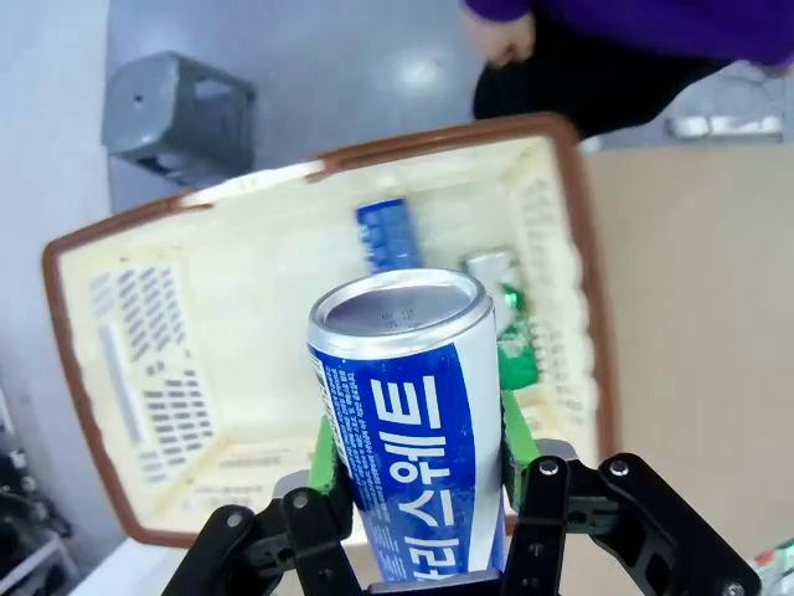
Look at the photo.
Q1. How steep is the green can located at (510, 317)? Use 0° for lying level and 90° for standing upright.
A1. 7 deg

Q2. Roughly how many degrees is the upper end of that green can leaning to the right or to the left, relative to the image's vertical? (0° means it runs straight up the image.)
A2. 12 deg to the left

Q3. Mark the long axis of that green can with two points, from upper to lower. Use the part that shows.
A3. (495, 247) and (524, 387)

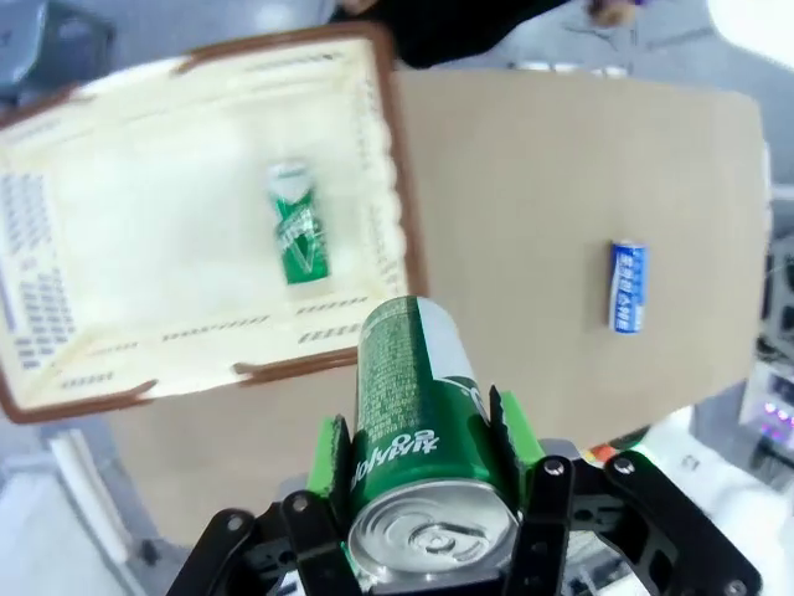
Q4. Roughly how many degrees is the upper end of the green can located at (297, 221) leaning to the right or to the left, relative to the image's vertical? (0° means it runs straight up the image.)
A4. 11 deg to the left

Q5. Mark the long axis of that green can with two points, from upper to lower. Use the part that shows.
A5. (285, 161) and (309, 280)

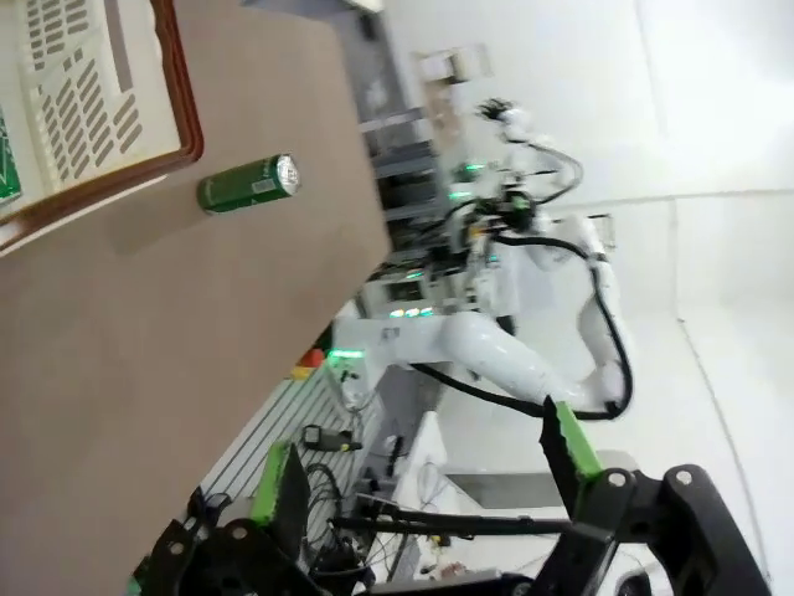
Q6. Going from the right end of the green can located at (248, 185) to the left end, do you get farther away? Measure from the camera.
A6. Yes

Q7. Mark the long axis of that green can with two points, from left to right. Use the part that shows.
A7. (198, 200) and (298, 172)

